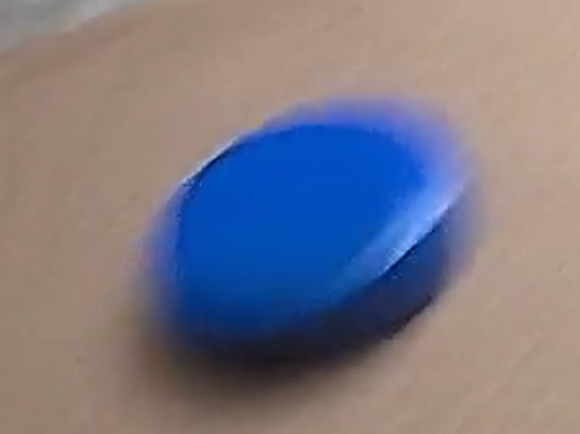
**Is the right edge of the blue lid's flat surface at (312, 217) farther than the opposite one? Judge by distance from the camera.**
no

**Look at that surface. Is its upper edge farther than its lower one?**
yes

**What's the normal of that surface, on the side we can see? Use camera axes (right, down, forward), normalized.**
x=-0.35, y=-0.67, z=-0.66

